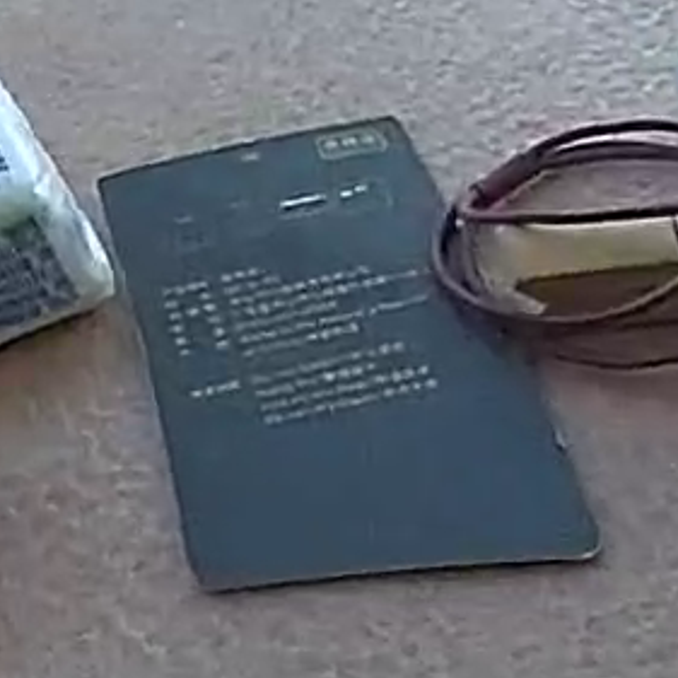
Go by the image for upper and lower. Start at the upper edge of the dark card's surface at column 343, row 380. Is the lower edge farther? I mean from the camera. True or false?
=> False.
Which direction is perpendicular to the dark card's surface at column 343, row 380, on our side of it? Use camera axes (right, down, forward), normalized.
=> [-0.21, -0.73, -0.65]
